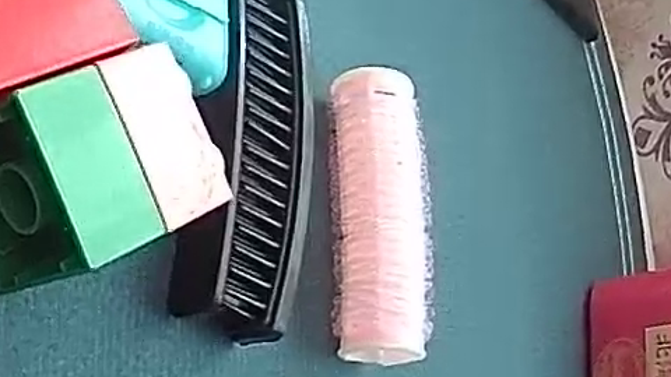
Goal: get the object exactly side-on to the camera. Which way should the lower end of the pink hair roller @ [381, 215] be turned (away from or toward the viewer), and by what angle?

turn it 18 degrees away from the viewer

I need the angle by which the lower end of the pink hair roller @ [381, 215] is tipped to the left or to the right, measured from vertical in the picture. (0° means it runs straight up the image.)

2 degrees right

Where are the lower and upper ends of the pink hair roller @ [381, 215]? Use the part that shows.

[379, 363] and [370, 66]

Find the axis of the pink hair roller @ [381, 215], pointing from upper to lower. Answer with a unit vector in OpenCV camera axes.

[0.02, 0.94, -0.34]

